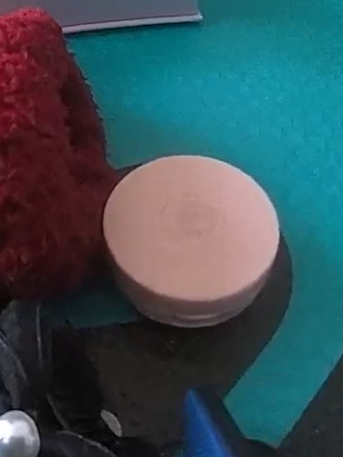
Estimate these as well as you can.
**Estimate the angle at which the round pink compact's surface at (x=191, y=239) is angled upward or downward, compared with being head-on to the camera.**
Up by 33 degrees

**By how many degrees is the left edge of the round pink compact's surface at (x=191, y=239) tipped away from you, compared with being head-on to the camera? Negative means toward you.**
-8

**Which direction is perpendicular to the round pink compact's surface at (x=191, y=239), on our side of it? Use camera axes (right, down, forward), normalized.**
x=0.08, y=-0.56, z=-0.82

